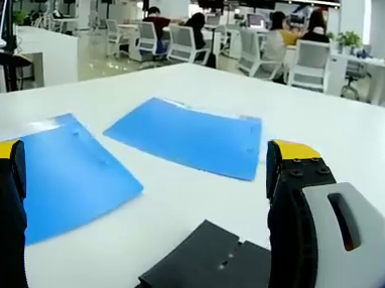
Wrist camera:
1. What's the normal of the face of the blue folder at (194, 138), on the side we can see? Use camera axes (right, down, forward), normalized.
[0.09, -0.79, -0.61]
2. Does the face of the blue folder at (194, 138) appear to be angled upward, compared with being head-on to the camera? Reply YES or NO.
YES
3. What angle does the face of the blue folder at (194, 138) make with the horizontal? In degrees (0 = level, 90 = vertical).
4°
